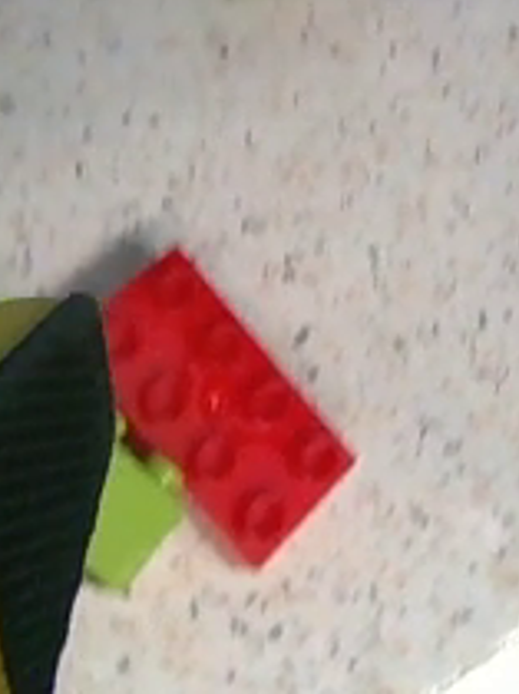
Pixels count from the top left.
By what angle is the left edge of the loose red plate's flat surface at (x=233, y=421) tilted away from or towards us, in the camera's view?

Towards by 14 degrees

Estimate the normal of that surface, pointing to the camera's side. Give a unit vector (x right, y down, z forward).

(0.26, -0.08, -0.96)

